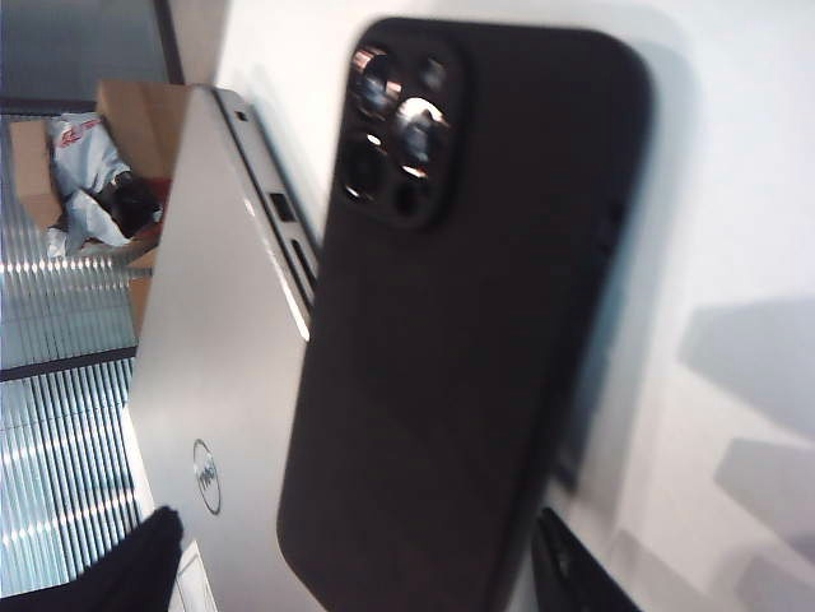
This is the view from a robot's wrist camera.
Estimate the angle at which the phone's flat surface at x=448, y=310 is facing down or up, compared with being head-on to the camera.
8° down

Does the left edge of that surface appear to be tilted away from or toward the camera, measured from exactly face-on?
away

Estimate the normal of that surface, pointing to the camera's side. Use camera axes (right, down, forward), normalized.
(-0.69, 0.11, -0.71)

